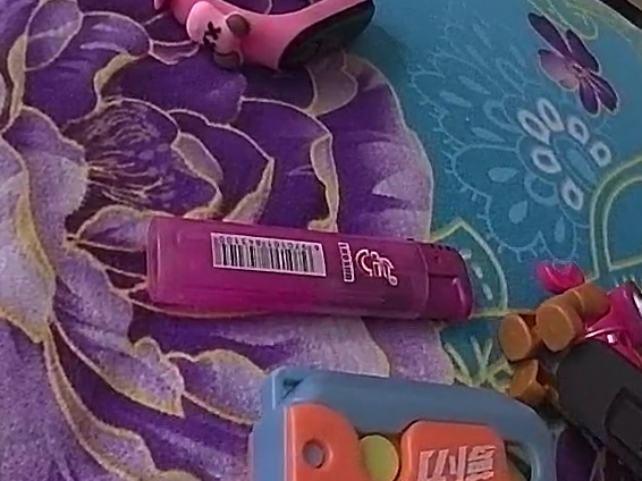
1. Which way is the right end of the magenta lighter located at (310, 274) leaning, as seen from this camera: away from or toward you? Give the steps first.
Ends: right (474, 289); left (145, 261)
Axis, left to right (right, down, forward): [0.90, 0.09, 0.42]
Result: Away from me.
